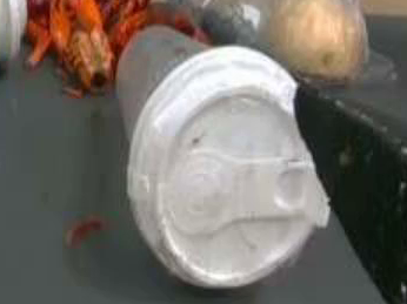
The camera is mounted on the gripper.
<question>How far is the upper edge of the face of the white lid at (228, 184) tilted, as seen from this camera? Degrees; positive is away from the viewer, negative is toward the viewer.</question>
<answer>-21</answer>
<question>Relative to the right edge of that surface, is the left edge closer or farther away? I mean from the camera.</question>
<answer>closer</answer>
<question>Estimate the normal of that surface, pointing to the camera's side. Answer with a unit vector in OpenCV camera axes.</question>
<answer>[0.26, 0.31, -0.92]</answer>
